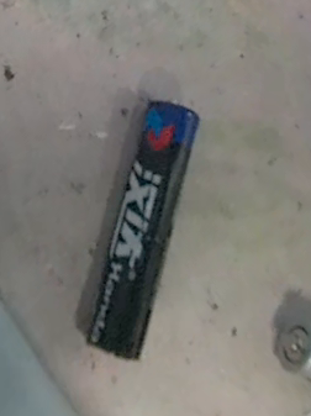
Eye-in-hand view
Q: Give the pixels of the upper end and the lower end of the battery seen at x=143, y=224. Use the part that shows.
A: x=175, y=103 and x=109, y=351
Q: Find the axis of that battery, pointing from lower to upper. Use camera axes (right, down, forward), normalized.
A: x=0.29, y=-0.96, z=0.06
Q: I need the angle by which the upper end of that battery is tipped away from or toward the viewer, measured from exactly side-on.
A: Away by 2 deg.
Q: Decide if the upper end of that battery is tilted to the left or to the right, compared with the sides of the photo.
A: Right.
